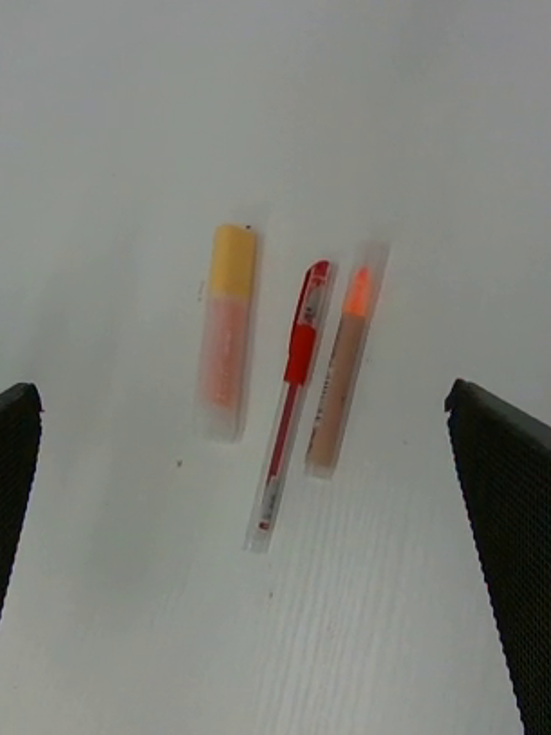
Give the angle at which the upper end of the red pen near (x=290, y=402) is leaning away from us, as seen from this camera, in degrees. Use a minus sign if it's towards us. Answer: 6
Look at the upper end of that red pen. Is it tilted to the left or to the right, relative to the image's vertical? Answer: To the right.
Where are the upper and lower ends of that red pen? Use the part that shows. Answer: (x=322, y=259) and (x=256, y=551)
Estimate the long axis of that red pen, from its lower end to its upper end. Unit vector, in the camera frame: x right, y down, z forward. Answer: [0.23, -0.96, 0.15]
